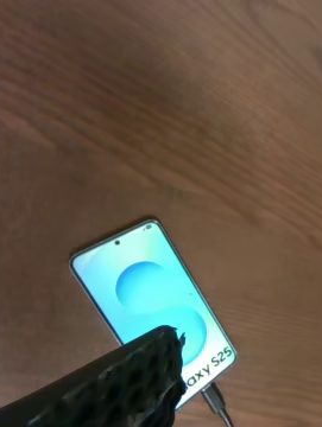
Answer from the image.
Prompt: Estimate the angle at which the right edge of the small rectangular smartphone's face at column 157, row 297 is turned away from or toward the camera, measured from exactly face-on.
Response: away by 14 degrees

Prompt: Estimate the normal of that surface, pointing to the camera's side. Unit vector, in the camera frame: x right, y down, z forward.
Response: [0.24, -0.15, -0.96]

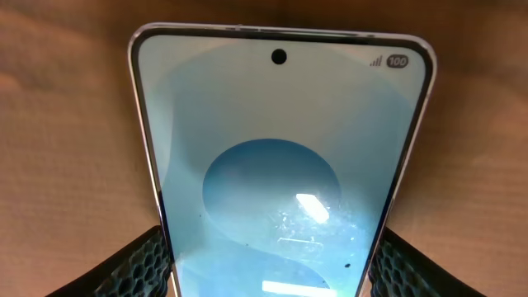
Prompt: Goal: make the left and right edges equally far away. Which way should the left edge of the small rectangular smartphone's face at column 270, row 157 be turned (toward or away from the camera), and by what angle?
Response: turn it toward the camera by 3 degrees

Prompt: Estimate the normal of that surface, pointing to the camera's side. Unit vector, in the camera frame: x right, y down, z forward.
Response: [-0.07, 0.45, -0.89]

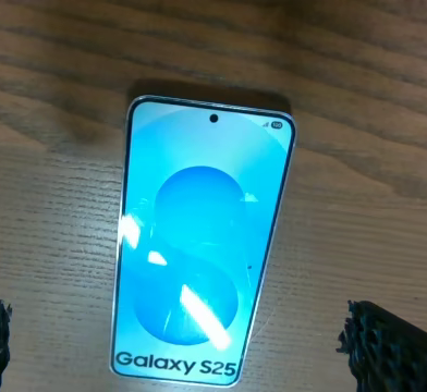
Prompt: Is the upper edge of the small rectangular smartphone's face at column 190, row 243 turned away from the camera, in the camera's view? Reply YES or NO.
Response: NO

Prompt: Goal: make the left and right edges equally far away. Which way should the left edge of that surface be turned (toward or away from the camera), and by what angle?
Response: turn it away from the camera by 2 degrees

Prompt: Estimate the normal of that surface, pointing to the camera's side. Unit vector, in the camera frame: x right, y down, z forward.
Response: [0.10, 0.33, -0.94]

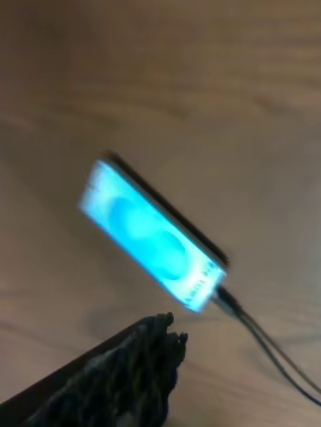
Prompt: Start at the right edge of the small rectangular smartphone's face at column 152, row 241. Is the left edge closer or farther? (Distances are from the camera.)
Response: farther

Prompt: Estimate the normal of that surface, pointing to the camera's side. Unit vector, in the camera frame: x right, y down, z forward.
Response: [-0.69, 0.37, -0.62]

